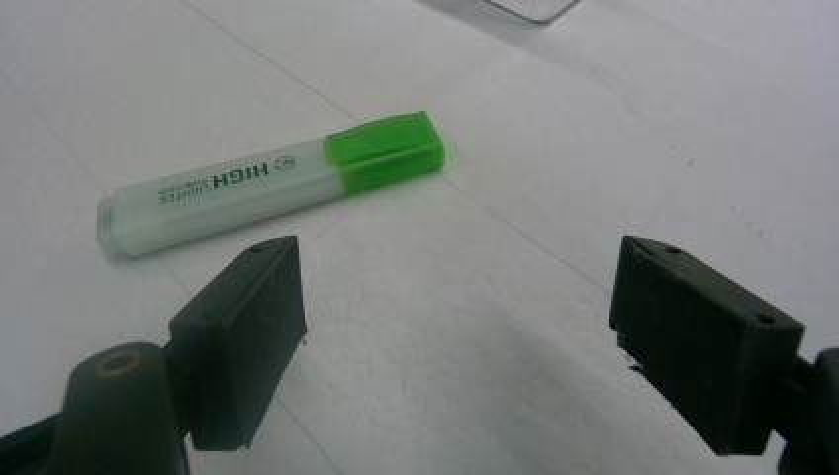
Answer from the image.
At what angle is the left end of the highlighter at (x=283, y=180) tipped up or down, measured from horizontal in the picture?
16° down

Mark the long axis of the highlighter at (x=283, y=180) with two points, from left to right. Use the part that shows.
(x=94, y=235) and (x=441, y=135)

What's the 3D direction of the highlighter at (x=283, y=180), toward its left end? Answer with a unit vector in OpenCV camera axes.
(-0.94, 0.30, -0.17)

